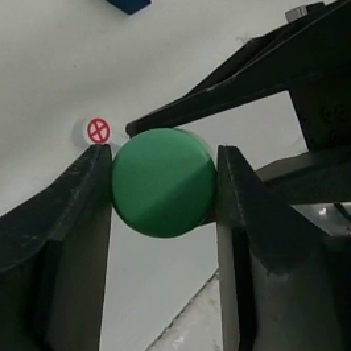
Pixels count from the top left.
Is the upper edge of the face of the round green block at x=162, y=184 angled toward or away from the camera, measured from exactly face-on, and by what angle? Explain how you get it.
Normal (right, down, forward): x=0.03, y=-0.03, z=-1.00
Result: 1° away

